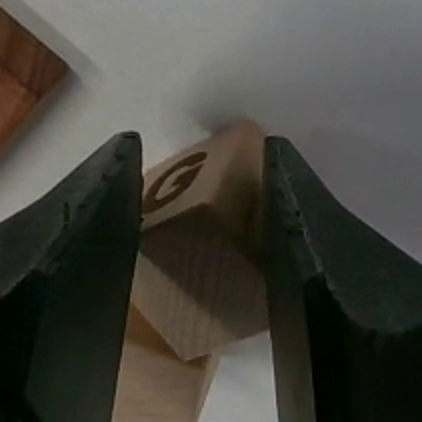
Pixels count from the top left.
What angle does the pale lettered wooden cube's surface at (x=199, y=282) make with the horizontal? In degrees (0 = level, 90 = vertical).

2 degrees.

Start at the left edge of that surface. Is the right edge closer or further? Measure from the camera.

Closer.

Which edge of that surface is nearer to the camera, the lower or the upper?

The upper edge.

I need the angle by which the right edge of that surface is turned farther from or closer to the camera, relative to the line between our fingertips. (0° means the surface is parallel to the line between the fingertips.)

16 degrees closer to the camera.

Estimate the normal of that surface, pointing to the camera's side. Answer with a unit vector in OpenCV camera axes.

x=-0.30, y=0.58, z=-0.76

